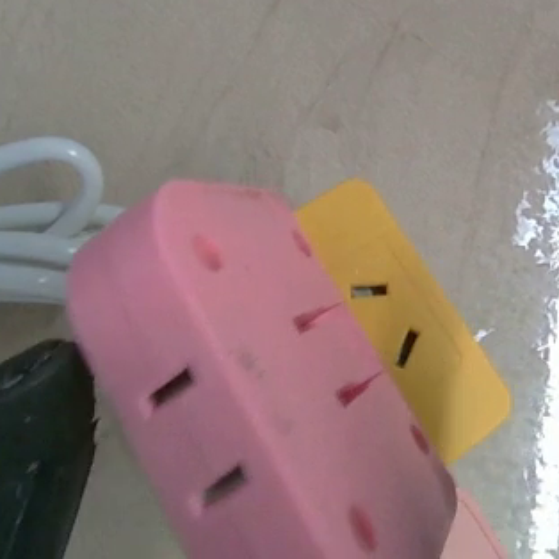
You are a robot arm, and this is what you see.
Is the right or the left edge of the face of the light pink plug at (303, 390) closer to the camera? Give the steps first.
Normal (right, down, forward): x=0.76, y=-0.53, z=-0.37
Result: left
